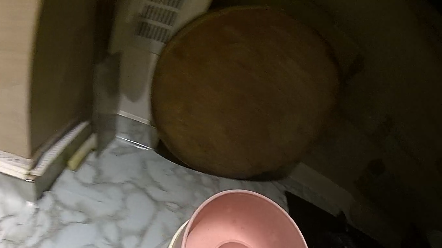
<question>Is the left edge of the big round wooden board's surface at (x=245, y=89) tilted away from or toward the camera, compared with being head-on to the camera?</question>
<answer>Toward the camera</answer>
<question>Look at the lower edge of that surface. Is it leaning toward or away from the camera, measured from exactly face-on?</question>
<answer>Away from the camera</answer>
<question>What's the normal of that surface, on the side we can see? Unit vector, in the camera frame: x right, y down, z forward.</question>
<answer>(0.20, 0.53, -0.82)</answer>
